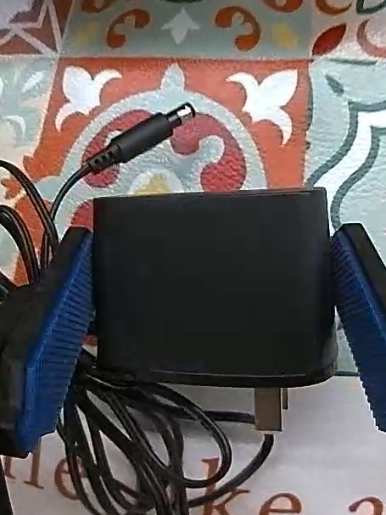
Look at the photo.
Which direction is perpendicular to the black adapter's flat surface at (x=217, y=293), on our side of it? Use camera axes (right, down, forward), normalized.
(-0.20, -0.03, -0.98)
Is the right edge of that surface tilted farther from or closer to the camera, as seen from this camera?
Closer to the camera.
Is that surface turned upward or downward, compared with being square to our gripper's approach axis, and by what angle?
33° upward.
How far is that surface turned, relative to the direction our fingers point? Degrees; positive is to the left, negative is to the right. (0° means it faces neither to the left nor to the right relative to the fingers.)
11
